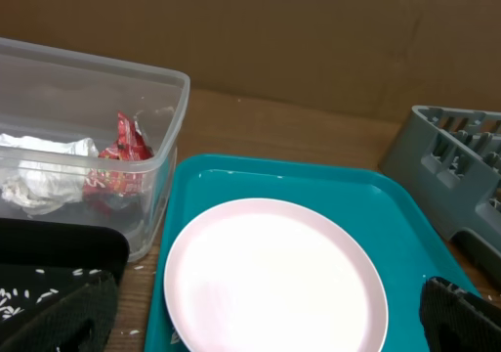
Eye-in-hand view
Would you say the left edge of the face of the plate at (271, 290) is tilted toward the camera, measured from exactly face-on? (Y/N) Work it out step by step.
Normal (right, down, forward): [0.18, -0.78, -0.60]
Result: Y
